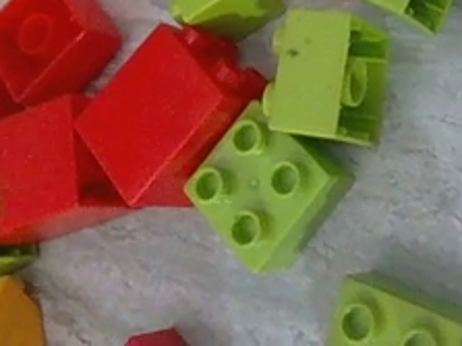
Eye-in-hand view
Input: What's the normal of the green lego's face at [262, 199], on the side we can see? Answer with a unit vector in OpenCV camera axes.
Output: (-0.47, -0.03, -0.88)
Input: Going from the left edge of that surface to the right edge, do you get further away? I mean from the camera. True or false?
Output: false
